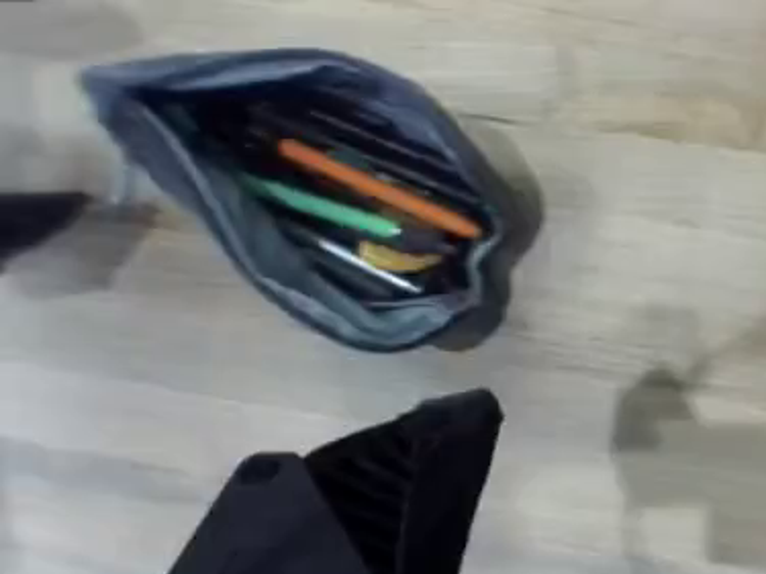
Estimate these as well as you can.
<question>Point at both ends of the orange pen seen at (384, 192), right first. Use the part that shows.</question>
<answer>(480, 235) and (277, 145)</answer>
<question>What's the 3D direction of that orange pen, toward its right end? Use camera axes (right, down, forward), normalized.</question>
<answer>x=0.82, y=0.39, z=-0.43</answer>
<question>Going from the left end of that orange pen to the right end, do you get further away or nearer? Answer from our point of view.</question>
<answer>nearer</answer>
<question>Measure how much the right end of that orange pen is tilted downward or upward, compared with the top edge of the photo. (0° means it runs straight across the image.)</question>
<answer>24° down</answer>
